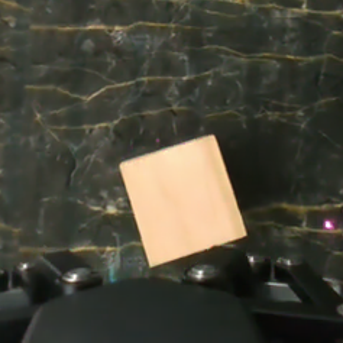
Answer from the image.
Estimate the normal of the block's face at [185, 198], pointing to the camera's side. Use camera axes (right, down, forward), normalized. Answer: [0.01, 0.03, -1.00]
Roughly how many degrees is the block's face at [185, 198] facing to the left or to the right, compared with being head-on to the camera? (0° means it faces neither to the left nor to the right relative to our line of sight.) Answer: Right by 2°
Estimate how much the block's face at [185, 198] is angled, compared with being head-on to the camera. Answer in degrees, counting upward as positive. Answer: -4
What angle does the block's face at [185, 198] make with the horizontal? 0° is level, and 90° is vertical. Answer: 3°
